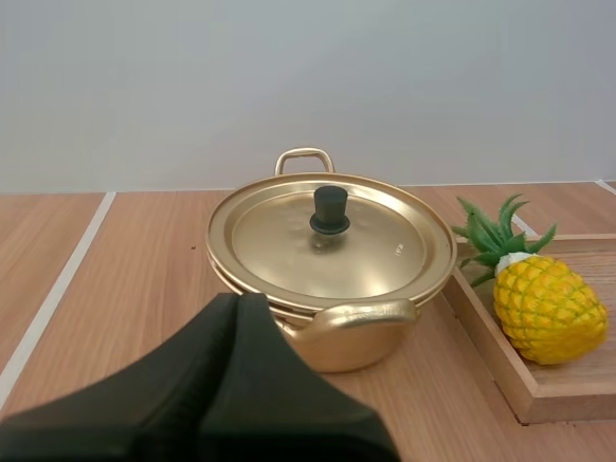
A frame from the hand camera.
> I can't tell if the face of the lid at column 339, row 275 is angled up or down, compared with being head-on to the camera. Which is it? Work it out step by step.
Normal (right, down, forward): x=0.03, y=-0.84, z=-0.55
Result: Up.
